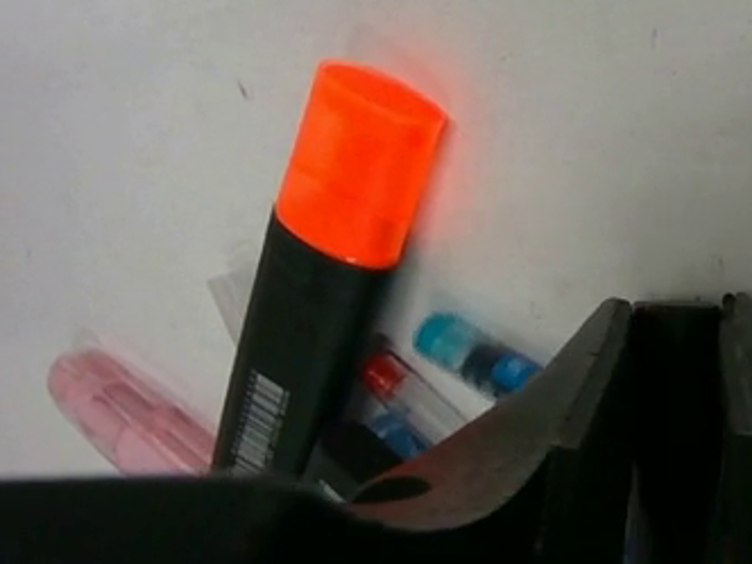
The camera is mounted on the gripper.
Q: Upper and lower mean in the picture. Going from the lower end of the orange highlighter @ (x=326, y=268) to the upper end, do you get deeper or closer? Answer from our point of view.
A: closer
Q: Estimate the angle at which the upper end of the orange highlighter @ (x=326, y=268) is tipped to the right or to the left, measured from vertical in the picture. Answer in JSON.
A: {"direction": "right", "degrees": 17}
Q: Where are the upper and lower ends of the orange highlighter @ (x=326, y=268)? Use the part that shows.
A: (x=387, y=74) and (x=261, y=477)
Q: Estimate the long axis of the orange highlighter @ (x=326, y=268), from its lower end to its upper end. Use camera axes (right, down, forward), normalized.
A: x=0.25, y=-0.81, z=-0.52
